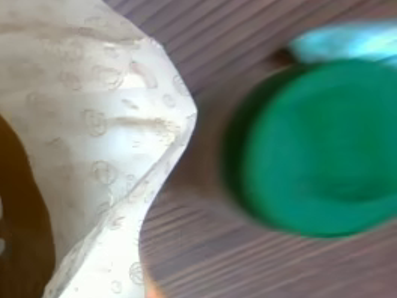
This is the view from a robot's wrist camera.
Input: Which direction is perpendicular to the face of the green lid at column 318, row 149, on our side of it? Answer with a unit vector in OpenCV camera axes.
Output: x=0.42, y=0.00, z=-0.91
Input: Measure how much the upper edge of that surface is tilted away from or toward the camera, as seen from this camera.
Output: 1 degree toward
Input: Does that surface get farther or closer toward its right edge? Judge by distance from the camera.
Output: Farther
